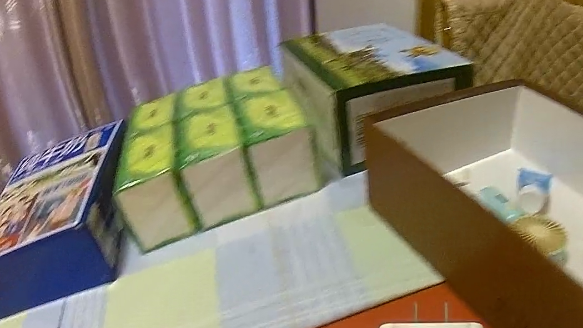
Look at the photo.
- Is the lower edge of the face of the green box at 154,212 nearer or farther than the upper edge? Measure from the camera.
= Farther.
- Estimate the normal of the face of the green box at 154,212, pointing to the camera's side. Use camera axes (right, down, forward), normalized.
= x=0.26, y=0.47, z=-0.84
